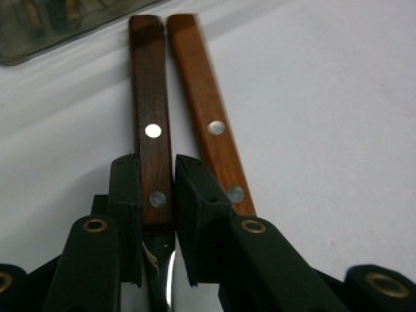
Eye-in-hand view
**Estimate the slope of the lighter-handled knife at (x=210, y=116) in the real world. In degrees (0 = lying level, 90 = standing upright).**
1°

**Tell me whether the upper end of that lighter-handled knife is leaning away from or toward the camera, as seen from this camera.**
Away from the camera

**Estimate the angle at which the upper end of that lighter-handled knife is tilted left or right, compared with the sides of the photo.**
Left by 17°

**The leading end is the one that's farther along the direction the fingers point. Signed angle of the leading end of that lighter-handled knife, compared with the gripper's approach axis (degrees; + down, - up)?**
-52

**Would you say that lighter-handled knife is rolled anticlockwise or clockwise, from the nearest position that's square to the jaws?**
Anticlockwise

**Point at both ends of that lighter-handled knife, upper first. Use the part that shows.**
(x=177, y=12) and (x=241, y=216)

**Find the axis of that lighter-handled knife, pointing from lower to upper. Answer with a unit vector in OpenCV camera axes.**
x=-0.26, y=-0.92, z=0.30

